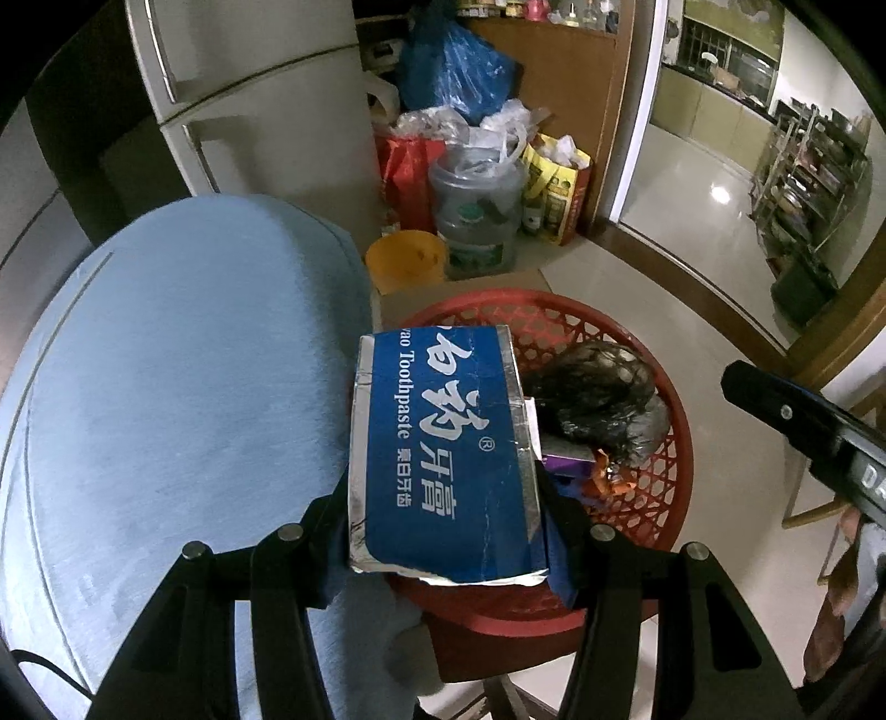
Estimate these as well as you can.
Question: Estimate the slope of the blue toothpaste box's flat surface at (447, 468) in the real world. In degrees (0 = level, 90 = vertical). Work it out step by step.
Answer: Normal (right, down, forward): [0.04, -0.58, -0.82]
Up: [-0.05, -0.54, -0.84]
Result: 6 deg

